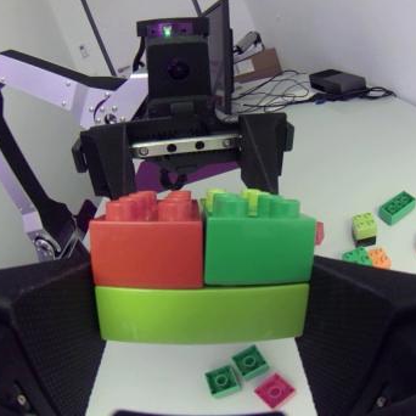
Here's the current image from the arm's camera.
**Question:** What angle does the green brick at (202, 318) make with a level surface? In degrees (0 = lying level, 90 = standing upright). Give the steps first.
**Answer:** Ends: right (310, 308); left (94, 313)
Axis, left to right (right, down, forward): (1.00, -0.02, 0.04)
Up: (-0.32, -0.77, -0.56)
Result: 19 degrees.

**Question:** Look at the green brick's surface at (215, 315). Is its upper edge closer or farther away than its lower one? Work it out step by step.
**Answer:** Normal (right, down, forward): (0.05, 0.21, -0.98)
Result: Closer.

